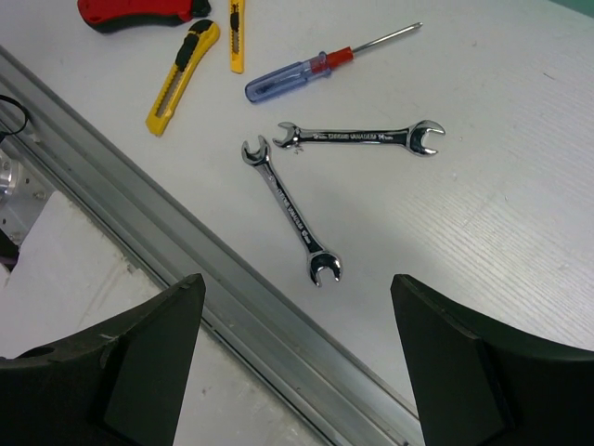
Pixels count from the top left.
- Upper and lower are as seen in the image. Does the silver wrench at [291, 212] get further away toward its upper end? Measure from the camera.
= yes
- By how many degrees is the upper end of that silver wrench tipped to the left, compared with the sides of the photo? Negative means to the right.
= 30
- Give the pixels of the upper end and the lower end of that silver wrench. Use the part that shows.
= [249, 139] and [333, 283]
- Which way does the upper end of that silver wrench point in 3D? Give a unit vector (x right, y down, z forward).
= [-0.49, -0.84, 0.21]
